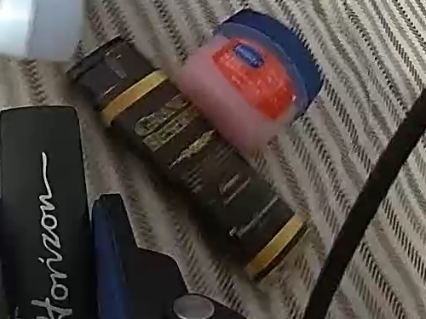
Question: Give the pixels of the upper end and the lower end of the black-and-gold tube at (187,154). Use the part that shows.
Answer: (89,49) and (283,260)

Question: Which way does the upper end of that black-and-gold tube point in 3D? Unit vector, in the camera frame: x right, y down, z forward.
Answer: (-0.69, -0.73, 0.04)

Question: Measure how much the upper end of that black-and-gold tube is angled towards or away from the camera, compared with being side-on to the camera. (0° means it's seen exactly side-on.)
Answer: 5 deg away.

